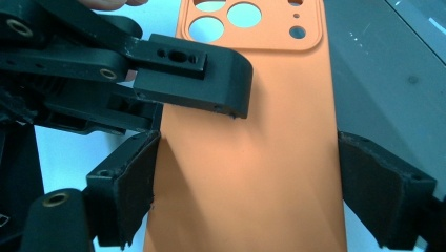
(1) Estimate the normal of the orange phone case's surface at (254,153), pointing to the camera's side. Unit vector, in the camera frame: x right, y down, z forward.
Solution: x=-0.03, y=-0.25, z=-0.97
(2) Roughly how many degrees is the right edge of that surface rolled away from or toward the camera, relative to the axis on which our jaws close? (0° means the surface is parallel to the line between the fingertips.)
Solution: toward by 2°
